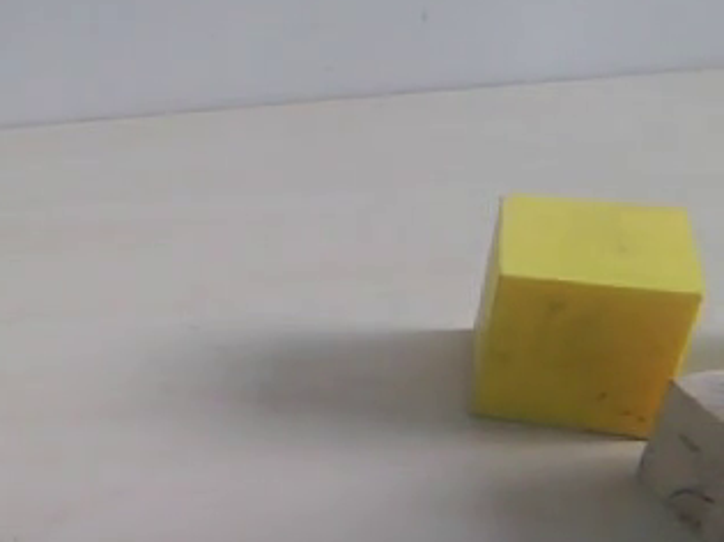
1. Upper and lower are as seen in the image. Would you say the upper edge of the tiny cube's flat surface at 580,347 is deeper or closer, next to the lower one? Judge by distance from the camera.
Closer.
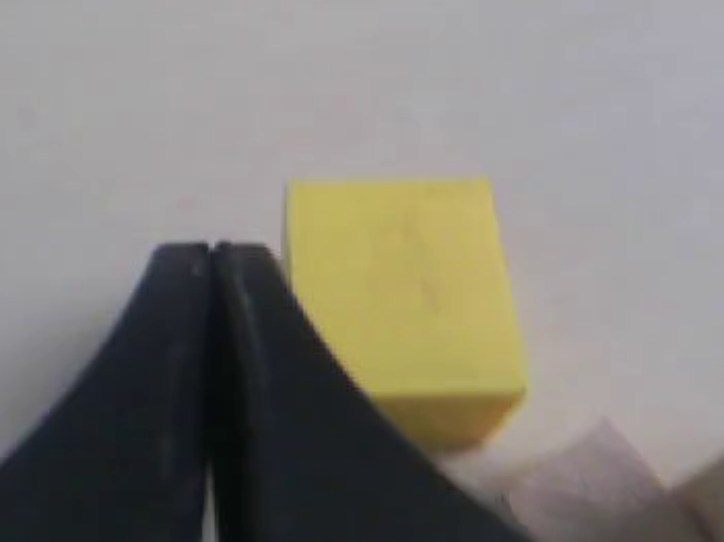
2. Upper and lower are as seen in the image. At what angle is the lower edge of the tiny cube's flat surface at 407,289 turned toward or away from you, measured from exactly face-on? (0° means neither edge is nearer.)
18° toward me.
